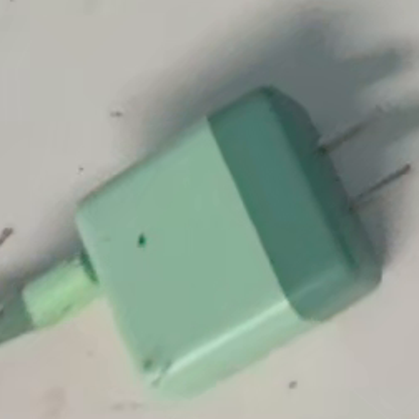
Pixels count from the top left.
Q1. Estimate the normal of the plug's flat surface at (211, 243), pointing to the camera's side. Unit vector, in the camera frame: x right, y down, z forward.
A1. (-0.36, -0.06, -0.93)

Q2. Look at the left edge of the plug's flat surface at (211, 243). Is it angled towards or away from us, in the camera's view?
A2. away

